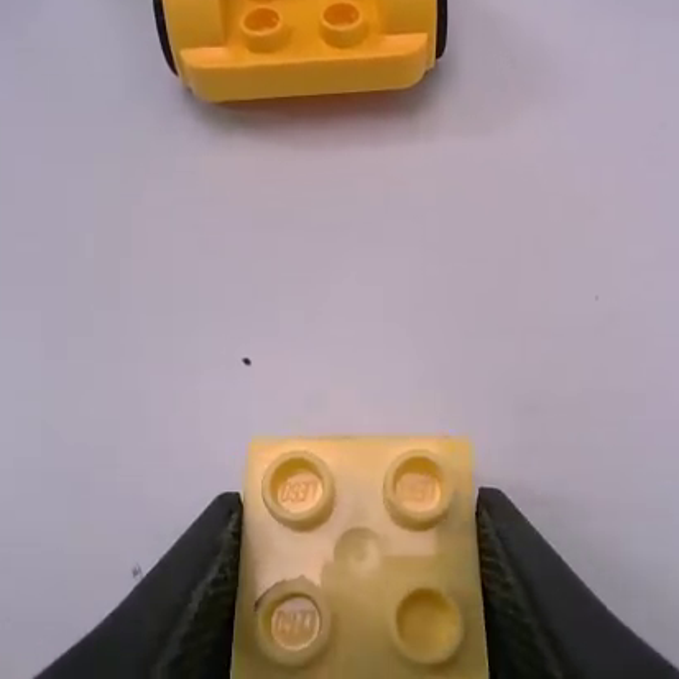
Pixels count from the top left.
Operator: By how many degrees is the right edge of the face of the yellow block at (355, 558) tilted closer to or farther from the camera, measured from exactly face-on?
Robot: 0°
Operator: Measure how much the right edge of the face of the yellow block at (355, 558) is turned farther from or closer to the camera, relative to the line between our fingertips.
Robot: 1° farther
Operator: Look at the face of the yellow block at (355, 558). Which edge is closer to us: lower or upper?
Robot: Lower
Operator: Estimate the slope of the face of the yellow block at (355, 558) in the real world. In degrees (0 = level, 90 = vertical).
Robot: 4°
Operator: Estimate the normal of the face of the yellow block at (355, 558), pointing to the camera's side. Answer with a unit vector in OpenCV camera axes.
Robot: (-0.02, -0.47, -0.88)
